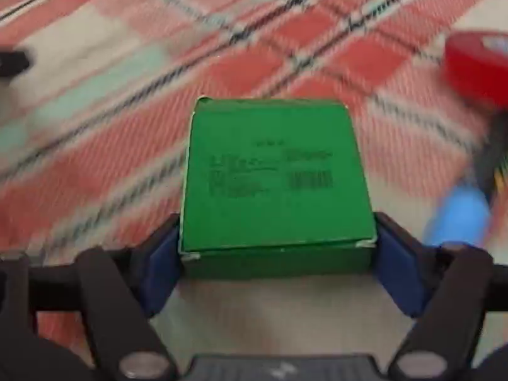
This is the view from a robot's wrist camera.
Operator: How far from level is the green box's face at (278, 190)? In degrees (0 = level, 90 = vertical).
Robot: 5 degrees
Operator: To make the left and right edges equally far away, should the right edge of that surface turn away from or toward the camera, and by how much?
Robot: turn it away from the camera by 1 degree
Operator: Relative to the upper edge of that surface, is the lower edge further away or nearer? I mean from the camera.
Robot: nearer
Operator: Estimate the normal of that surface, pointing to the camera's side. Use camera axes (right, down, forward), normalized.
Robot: (-0.06, -0.59, -0.81)
